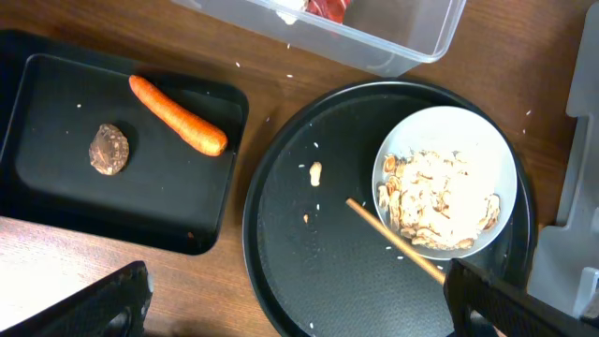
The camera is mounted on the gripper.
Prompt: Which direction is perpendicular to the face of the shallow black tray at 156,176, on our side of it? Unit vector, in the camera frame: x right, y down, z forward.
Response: (0.09, -0.02, -1.00)

